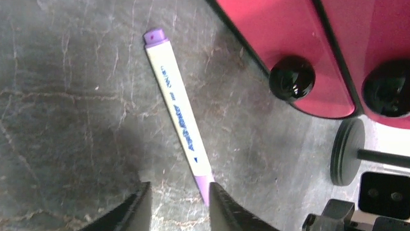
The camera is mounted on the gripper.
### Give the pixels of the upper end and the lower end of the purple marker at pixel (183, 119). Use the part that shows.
(151, 30) and (213, 203)

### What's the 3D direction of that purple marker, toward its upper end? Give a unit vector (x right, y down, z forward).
x=-0.27, y=-0.86, z=-0.44

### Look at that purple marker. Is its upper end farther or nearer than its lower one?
nearer

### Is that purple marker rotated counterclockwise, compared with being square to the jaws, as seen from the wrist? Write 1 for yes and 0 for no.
1

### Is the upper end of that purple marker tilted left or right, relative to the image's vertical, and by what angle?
20 deg left

